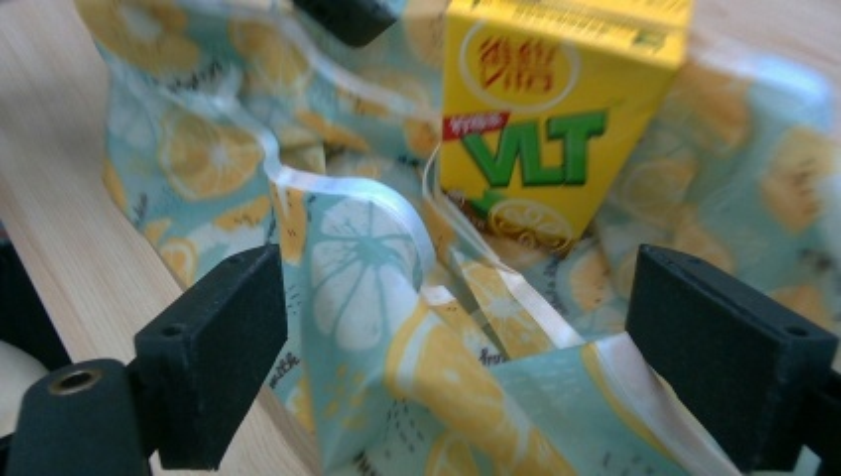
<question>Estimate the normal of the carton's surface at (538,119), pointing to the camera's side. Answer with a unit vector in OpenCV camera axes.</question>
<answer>[-0.39, 0.79, -0.48]</answer>
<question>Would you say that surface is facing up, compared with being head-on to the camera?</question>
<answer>no</answer>
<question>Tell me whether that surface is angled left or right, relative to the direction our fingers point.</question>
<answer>left</answer>
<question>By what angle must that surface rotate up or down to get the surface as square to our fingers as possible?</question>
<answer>turn it up by 41 degrees</answer>
